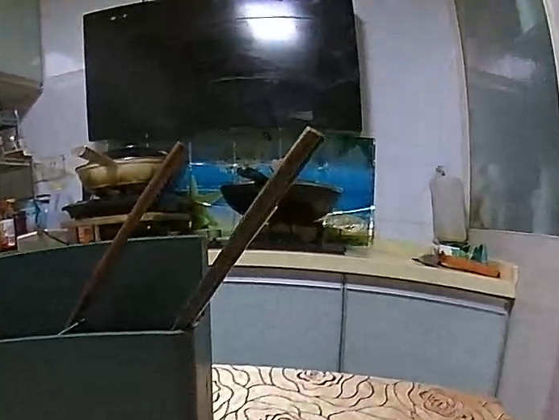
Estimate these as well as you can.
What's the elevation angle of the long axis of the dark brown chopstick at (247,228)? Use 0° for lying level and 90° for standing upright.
54 deg
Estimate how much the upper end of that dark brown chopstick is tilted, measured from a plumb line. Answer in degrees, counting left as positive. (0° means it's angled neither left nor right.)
-33
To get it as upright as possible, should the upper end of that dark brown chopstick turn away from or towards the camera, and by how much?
turn it away from the camera by 18 deg
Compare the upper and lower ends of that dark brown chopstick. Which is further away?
lower
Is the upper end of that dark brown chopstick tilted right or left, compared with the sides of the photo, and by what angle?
right by 35 deg
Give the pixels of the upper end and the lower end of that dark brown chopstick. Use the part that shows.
(318,131) and (179,330)
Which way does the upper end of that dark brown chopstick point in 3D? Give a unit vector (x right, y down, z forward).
(0.55, -0.81, -0.21)
